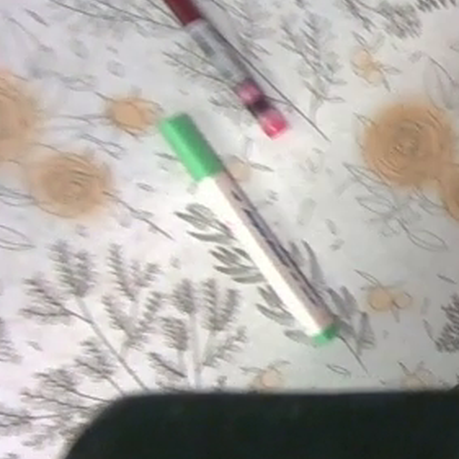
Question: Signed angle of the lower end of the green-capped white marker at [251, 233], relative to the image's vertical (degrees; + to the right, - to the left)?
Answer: 36

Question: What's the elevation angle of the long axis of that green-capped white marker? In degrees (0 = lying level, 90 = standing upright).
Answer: 0 degrees

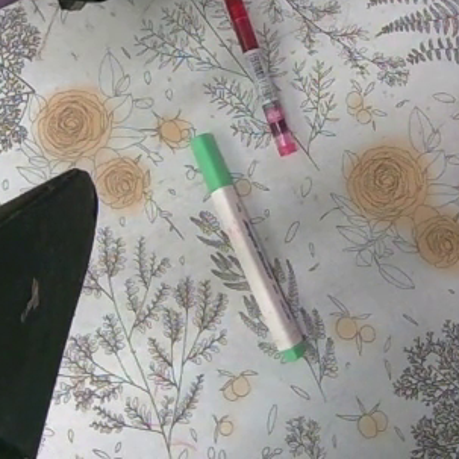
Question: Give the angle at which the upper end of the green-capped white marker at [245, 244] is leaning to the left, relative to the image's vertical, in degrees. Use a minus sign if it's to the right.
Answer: 24

